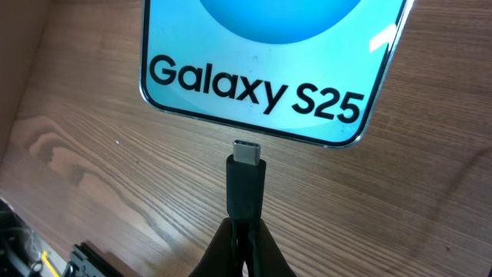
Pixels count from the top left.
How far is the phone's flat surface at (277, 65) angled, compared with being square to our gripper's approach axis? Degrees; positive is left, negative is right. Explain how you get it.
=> Normal (right, down, forward): x=-0.14, y=0.29, z=-0.95
Fingers: x=0.00, y=-0.42, z=0.91
Result: 8
